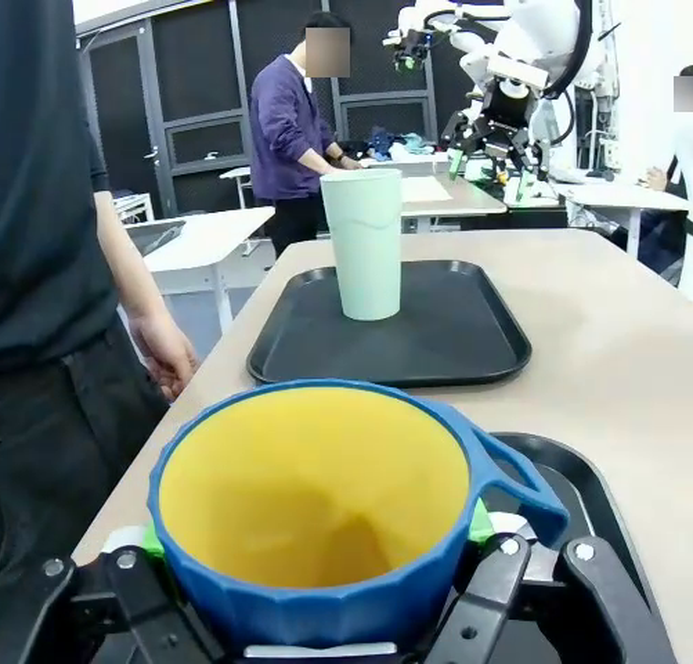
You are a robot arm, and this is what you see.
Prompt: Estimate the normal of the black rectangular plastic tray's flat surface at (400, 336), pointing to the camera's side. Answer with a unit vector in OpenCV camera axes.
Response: (-0.08, -0.91, -0.40)

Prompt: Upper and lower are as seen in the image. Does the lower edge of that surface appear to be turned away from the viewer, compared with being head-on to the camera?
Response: no

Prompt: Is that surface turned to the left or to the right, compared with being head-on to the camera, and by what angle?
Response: 5° left

